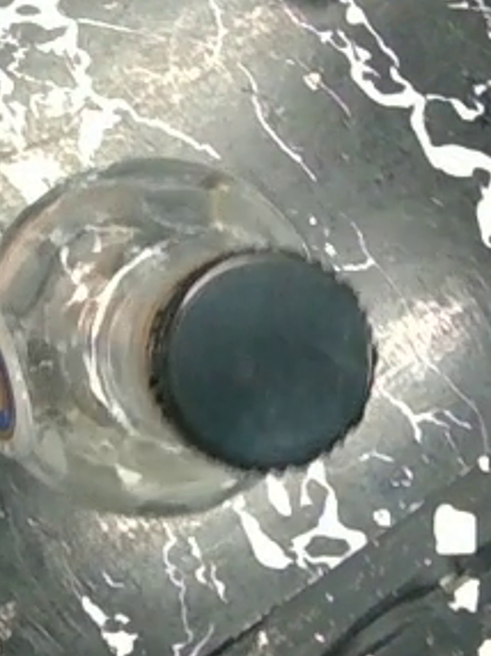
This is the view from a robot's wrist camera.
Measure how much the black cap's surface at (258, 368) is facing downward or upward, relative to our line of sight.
2 degrees down
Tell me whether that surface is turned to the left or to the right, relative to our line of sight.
right
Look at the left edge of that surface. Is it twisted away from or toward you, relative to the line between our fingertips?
toward
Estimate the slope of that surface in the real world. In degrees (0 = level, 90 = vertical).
3 degrees
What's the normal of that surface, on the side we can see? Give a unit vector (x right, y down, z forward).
x=0.25, y=0.00, z=-0.97
